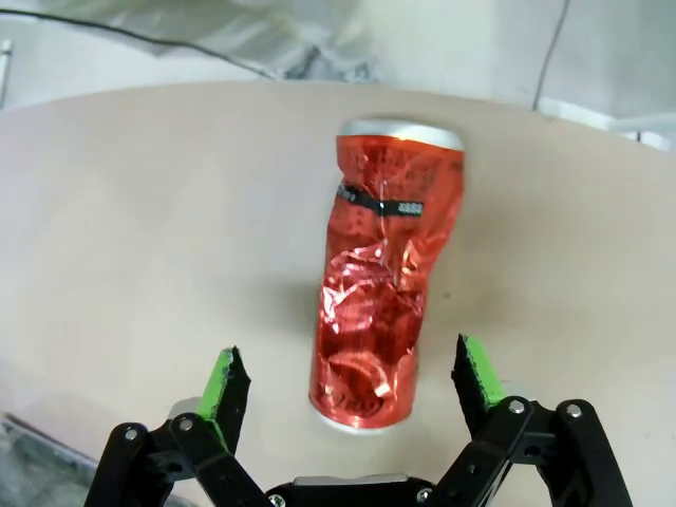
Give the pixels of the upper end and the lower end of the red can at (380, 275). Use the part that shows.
(404, 121) and (351, 429)
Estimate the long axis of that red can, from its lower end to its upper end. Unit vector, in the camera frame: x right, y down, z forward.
x=0.14, y=-0.96, z=-0.22
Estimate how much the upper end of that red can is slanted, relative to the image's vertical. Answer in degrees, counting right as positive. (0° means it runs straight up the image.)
10
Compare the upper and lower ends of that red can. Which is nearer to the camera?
Upper.
